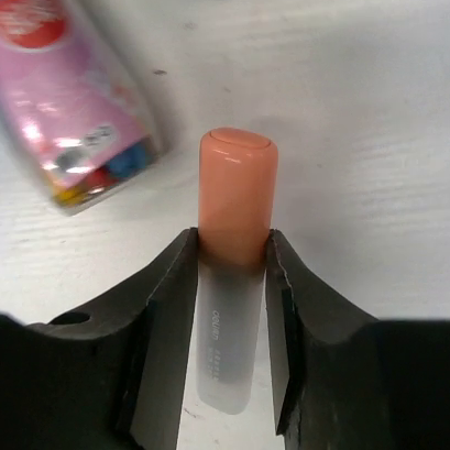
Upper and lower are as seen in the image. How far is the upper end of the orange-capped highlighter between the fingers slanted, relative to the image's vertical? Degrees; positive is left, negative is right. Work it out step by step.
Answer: Ends: upper column 240, row 129; lower column 224, row 412
Result: -3
